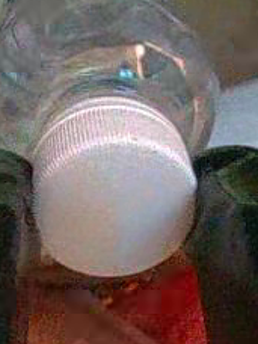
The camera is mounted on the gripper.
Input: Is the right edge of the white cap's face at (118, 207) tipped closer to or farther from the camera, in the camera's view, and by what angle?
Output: farther by 6°
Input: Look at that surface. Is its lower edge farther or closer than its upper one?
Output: farther
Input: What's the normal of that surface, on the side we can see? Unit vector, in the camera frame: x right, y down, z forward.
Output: x=0.12, y=0.33, z=-0.94
